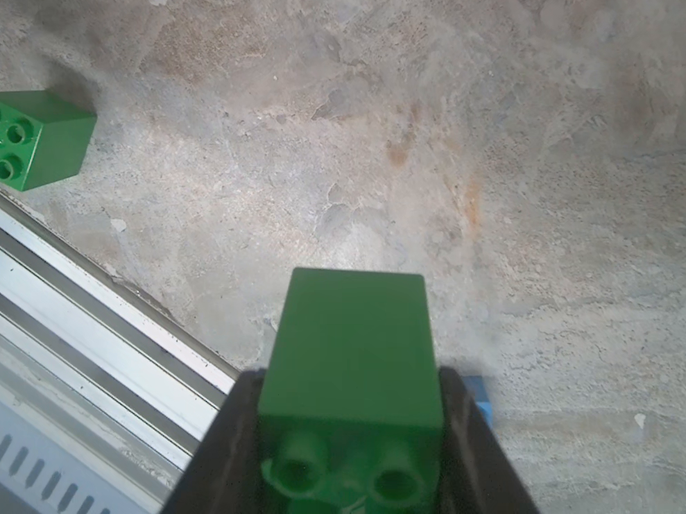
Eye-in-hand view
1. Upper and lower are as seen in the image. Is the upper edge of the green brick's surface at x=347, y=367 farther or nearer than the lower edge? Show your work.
Normal (right, down, forward): x=0.00, y=-0.83, z=-0.55
Result: Farther
